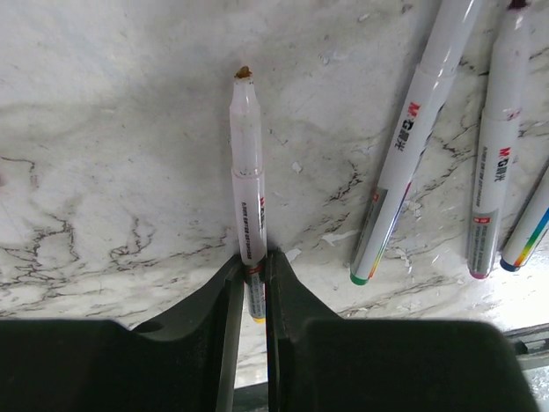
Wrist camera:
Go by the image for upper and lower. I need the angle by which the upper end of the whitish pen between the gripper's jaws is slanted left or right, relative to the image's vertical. 4° left.
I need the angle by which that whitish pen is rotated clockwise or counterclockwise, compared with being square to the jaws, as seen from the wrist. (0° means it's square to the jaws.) 1° counterclockwise.
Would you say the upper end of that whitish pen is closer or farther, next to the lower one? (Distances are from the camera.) Closer.
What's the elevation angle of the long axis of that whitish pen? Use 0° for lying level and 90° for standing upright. 4°.
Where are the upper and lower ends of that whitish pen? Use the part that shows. (241, 66) and (258, 323)
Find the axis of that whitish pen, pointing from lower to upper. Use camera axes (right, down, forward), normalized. x=0.00, y=-0.74, z=-0.68
